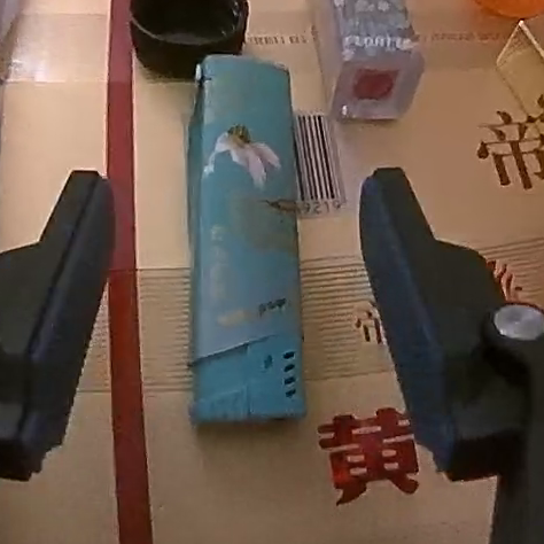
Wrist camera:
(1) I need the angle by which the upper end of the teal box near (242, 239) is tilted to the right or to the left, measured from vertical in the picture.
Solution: 1° left
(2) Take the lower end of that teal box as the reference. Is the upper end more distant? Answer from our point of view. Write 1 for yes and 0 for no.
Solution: 1
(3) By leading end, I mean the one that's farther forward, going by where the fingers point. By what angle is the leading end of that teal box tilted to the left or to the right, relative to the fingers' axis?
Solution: 1° left
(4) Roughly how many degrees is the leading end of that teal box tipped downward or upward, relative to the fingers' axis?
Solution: 35° up
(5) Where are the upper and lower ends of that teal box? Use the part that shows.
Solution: (238, 54) and (246, 422)
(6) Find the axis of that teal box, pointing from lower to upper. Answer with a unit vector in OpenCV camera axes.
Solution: x=-0.04, y=-0.95, z=0.31
